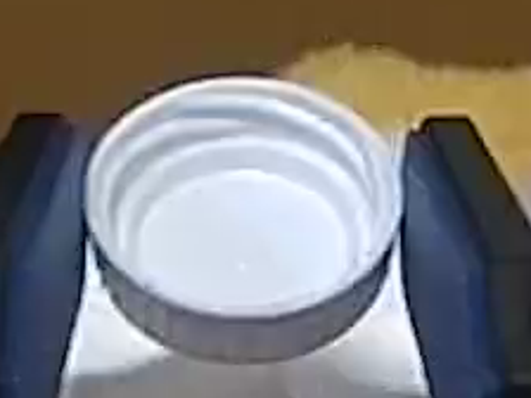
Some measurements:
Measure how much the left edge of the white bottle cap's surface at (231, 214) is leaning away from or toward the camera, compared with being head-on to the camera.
6 deg toward
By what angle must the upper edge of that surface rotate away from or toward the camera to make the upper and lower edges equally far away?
Turn it 38 deg toward the camera
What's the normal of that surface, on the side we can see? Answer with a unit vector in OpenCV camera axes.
(0.09, -0.62, -0.78)
